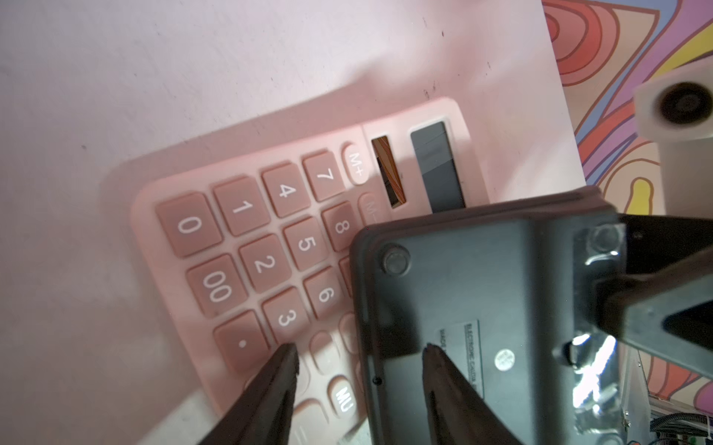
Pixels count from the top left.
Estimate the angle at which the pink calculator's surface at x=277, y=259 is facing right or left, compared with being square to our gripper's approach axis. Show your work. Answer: Normal (right, down, forward): [0.46, -0.02, -0.89]
Fingers: [0.00, -0.46, 0.89]
Result: 31° right
